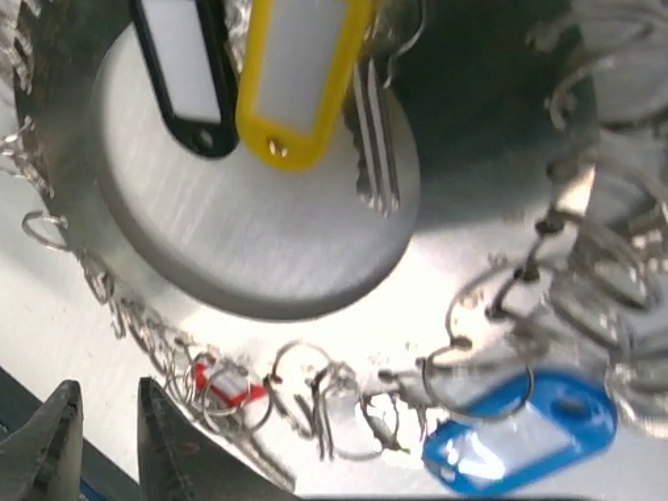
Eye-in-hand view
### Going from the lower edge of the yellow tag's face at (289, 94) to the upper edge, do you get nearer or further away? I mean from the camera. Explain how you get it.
Normal (right, down, forward): (-0.27, 0.50, -0.82)
Result: Nearer.

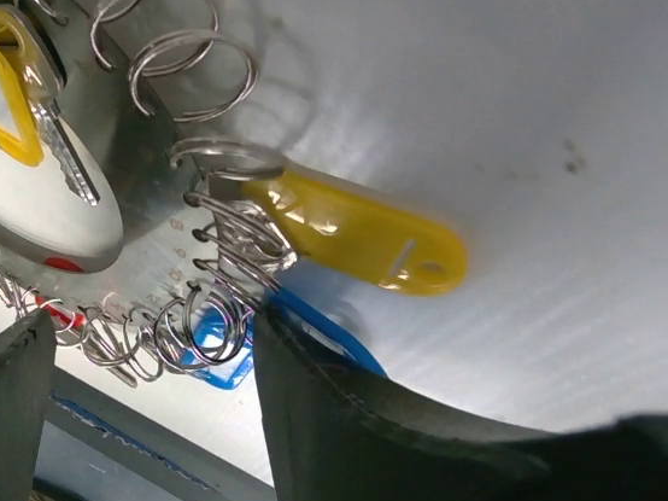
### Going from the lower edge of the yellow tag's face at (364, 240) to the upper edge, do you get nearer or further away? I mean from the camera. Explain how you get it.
Normal (right, down, forward): (-0.24, 0.69, -0.68)
Result: Nearer.

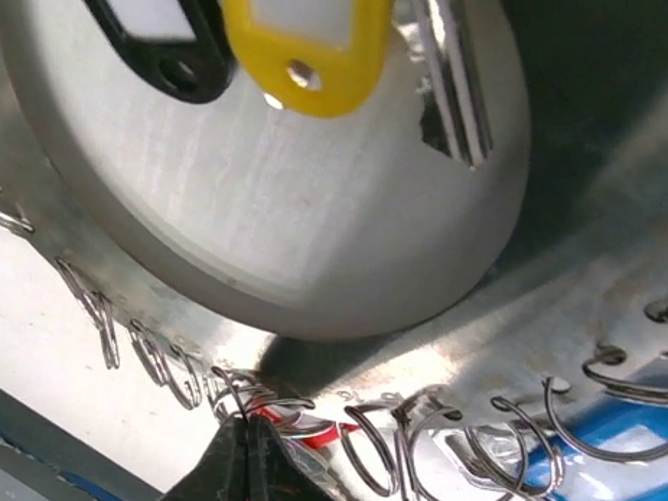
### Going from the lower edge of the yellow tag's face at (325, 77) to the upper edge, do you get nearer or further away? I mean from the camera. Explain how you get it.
Normal (right, down, forward): (-0.34, 0.71, -0.62)
Result: Nearer.

